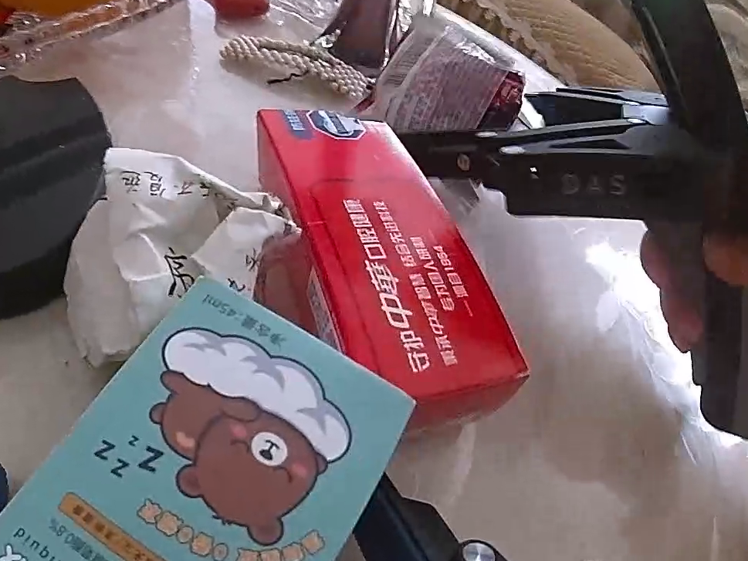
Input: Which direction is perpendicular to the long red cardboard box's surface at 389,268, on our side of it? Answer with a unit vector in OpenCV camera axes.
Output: (0.30, -0.62, -0.73)
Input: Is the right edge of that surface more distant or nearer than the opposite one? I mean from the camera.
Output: More distant.
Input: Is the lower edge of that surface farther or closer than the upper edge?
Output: Closer.
